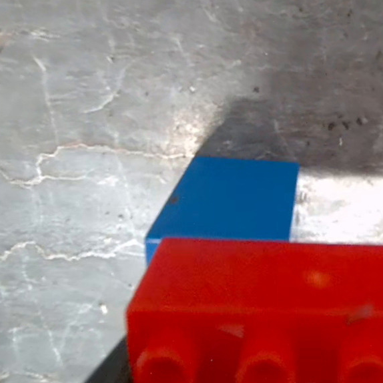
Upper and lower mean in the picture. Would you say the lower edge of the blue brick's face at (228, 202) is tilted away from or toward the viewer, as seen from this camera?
toward
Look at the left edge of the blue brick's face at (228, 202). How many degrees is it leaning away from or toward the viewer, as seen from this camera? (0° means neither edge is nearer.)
3 degrees away
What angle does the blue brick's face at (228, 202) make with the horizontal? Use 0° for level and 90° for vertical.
83 degrees
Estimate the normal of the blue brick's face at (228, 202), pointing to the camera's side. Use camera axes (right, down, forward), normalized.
[-0.07, -0.80, -0.59]
